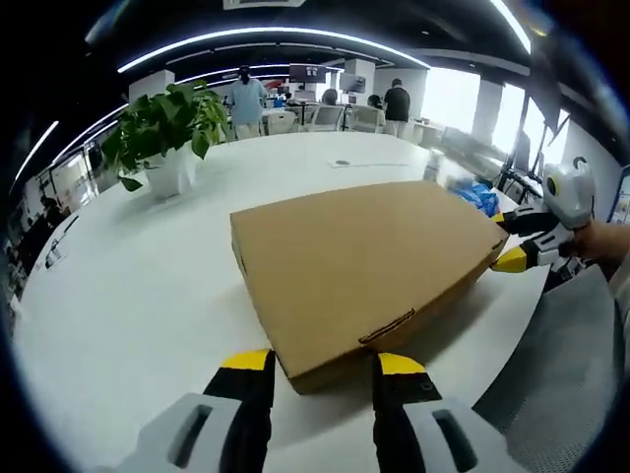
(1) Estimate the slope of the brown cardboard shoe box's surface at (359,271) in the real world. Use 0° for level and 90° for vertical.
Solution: 1 deg
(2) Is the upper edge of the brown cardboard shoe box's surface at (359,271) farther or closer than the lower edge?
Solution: farther
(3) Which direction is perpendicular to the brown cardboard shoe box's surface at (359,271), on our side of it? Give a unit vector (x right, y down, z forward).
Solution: (0.02, -0.78, -0.62)
